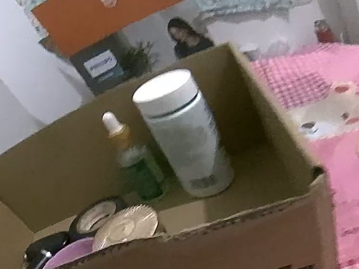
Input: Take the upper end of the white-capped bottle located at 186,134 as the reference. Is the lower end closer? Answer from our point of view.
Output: No
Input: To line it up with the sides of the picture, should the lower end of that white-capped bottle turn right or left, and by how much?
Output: Turn it 28 degrees left
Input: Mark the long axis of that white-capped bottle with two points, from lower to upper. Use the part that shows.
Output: 216,194 and 155,77
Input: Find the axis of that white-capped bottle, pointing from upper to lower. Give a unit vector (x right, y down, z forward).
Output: x=0.41, y=0.82, z=0.40
